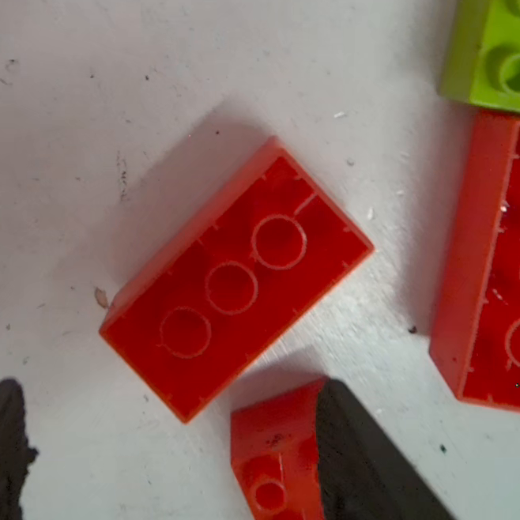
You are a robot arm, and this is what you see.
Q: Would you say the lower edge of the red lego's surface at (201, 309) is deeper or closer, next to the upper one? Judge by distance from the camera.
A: Deeper
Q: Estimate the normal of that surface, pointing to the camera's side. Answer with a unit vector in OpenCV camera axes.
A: (0.12, 0.35, -0.93)
